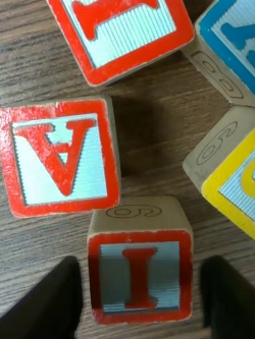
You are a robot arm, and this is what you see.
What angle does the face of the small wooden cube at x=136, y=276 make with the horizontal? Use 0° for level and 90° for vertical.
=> 4 degrees
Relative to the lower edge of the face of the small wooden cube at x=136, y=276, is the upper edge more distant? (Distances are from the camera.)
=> no
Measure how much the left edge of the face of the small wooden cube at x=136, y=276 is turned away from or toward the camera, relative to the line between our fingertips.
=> toward the camera by 3 degrees
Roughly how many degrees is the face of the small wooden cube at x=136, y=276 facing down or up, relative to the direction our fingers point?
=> up by 18 degrees
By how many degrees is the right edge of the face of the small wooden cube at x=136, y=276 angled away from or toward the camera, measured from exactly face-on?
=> away from the camera by 2 degrees
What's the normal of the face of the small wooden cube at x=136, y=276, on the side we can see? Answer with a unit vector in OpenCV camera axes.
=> [0.00, 0.17, -0.98]
